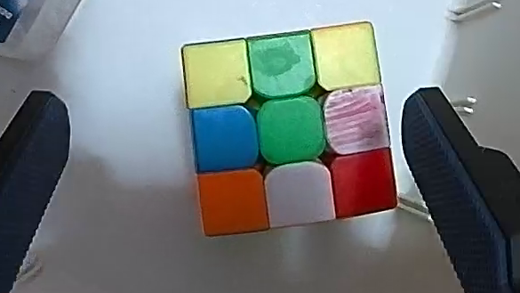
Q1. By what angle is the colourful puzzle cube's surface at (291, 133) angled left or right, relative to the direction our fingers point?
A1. 0 degrees

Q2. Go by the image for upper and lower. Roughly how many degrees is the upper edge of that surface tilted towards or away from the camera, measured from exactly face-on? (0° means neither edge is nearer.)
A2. towards the camera by 1 degree

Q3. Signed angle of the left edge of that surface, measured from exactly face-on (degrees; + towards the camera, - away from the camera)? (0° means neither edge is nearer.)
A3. 5

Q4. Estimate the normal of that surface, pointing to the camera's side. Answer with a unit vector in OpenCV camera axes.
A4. x=0.04, y=0.04, z=-1.00

